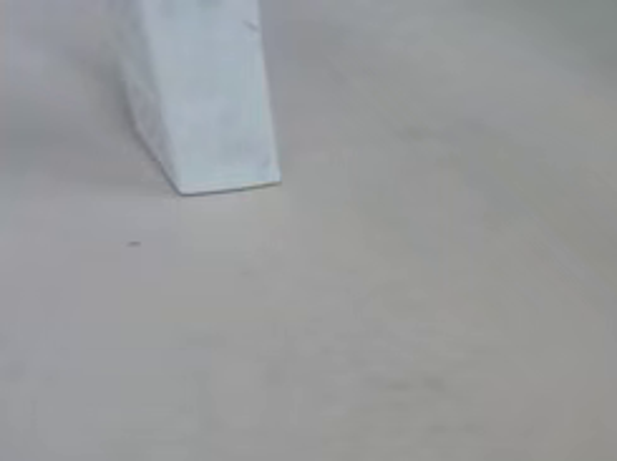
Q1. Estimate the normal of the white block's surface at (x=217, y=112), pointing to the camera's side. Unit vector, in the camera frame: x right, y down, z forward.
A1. x=0.42, y=0.43, z=-0.80

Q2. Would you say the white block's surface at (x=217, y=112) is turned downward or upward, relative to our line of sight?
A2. down

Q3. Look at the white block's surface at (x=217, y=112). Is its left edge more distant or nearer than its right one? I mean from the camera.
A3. nearer

